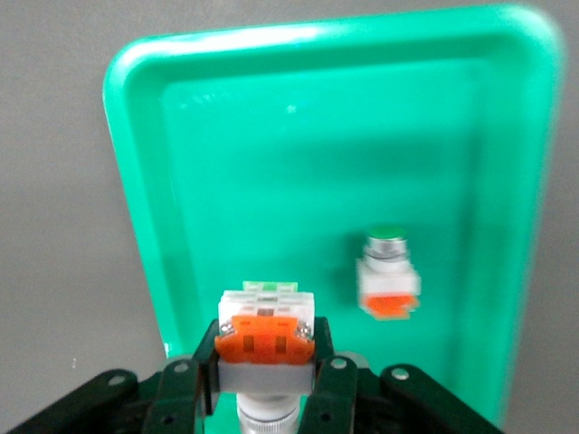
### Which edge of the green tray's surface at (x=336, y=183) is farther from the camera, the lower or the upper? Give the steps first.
Normal (right, down, forward): [-0.05, 0.34, -0.94]
Result: The lower edge

